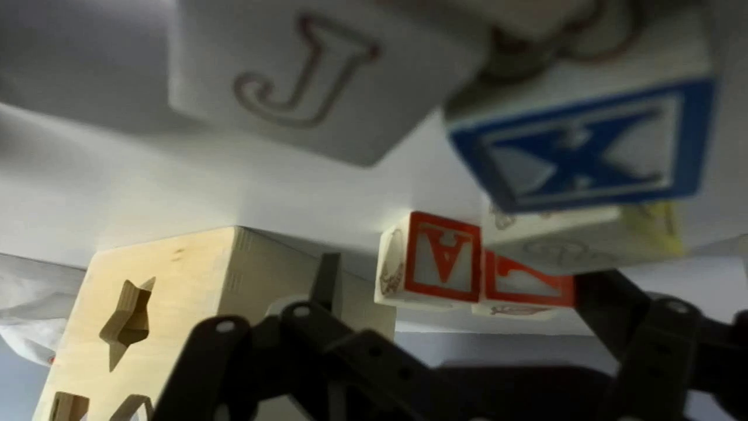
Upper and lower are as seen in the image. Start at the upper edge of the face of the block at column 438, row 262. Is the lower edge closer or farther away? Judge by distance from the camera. closer
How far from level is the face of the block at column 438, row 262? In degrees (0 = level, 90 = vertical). 89 degrees
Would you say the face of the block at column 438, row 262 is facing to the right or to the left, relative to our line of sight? to the right
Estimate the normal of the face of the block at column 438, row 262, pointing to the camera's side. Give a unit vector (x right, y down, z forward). (0.12, -0.39, -0.91)
